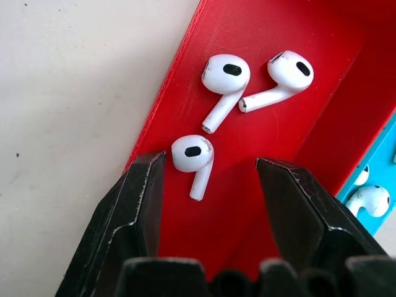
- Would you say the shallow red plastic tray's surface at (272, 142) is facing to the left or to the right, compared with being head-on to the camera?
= Right.
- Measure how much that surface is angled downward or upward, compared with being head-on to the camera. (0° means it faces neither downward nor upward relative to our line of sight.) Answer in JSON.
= {"direction": "down", "degrees": 15}
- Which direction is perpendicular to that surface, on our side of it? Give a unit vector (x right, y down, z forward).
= [0.18, 0.25, -0.95]
